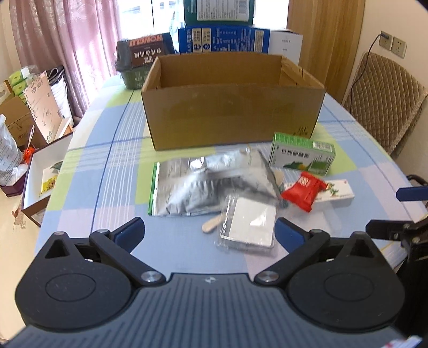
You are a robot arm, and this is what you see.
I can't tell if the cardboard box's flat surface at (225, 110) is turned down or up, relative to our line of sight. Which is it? Down
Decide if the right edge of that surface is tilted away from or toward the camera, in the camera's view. Away
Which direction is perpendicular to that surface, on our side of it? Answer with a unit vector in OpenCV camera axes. (0.15, 0.75, -0.65)
